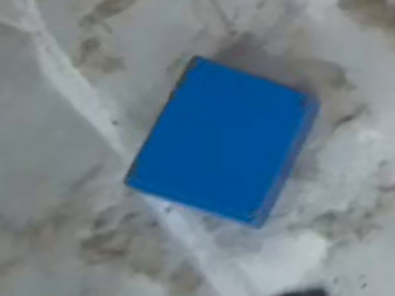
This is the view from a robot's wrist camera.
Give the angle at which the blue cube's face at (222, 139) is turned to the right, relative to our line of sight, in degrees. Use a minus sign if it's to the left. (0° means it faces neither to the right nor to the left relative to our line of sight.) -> -11
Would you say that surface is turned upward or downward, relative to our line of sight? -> Up
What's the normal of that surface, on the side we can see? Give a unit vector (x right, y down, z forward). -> [-0.21, -0.16, -0.97]
